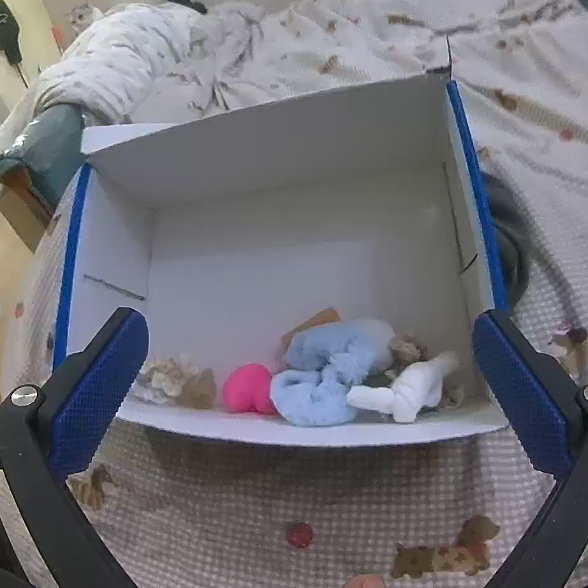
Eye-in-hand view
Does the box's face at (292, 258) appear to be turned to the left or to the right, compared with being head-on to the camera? left
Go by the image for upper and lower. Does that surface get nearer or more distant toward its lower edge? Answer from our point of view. nearer
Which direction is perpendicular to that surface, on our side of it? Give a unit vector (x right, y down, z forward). [-0.33, -0.19, -0.92]
